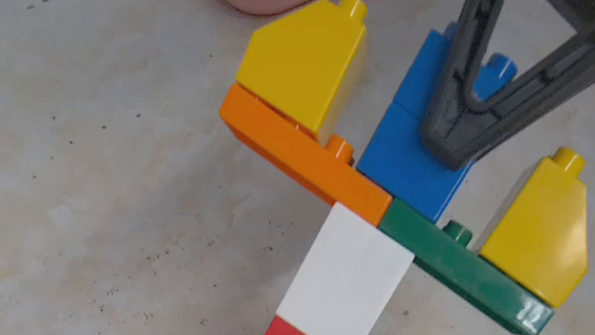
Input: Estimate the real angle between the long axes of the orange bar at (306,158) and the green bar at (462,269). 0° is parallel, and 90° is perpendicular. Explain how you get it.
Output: Ends: right (385,213); left (224,101)
Axis, left to right (right, down, forward): (0.86, 0.51, -0.11)
Other ends: right (541,330); left (386,210)
Other axis, left to right: (0.81, 0.53, -0.25)
Result: 8°
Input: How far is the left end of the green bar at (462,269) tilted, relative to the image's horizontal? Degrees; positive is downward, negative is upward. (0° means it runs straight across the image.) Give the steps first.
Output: Ends: left (386,210); right (541,330)
Result: -38
